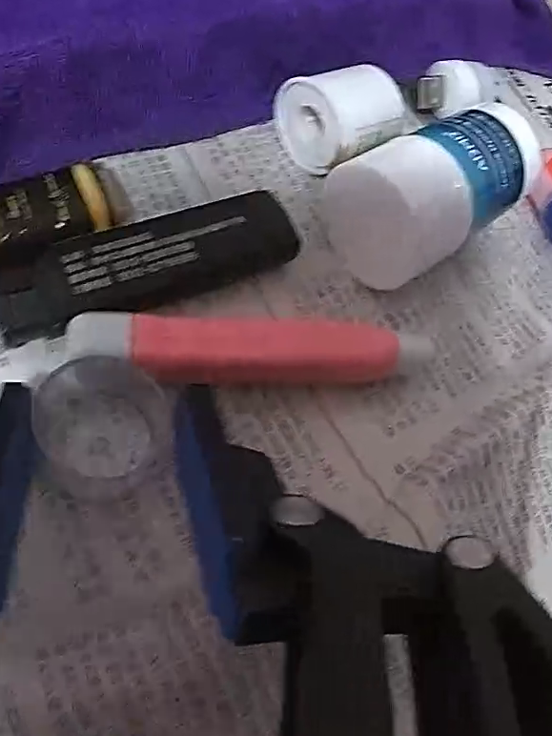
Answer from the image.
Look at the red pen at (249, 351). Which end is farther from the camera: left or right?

right

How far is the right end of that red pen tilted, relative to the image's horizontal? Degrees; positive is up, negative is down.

-2

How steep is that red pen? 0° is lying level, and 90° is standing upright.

2°

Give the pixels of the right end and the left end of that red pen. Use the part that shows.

(432, 355) and (66, 340)

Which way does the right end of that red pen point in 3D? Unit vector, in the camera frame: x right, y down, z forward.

[0.94, 0.04, 0.33]

